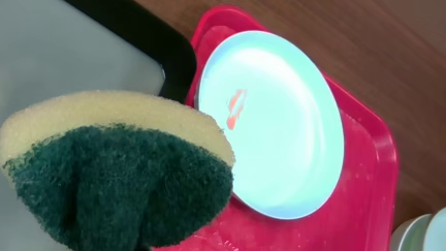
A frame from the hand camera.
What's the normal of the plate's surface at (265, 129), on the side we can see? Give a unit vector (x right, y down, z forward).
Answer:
x=0.61, y=-0.20, z=-0.77
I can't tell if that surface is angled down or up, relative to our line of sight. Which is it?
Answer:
Up.
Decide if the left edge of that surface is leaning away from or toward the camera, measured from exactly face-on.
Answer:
Toward the camera.
